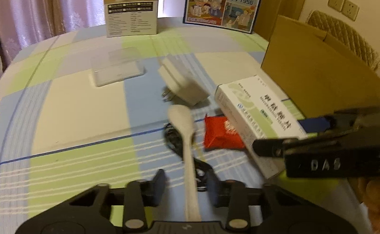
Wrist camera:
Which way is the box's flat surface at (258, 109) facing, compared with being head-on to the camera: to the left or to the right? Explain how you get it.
Normal (right, down, forward): (0.12, -0.56, -0.82)
Result: Right.
